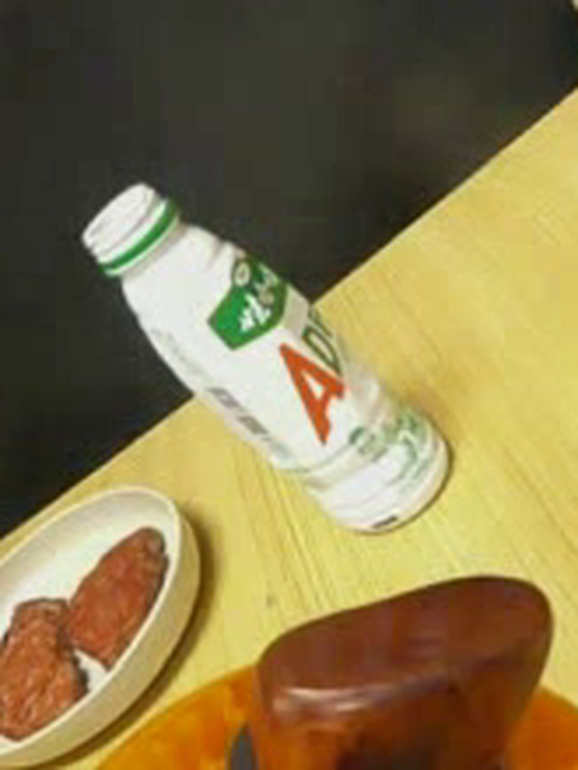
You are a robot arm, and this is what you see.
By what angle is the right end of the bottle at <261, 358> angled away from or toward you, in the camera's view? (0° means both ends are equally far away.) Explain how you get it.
Ends: right <424, 505>; left <103, 206>
Axis, left to right (right, down, forward): (0.65, 0.69, 0.33)
Result: Away by 18 degrees
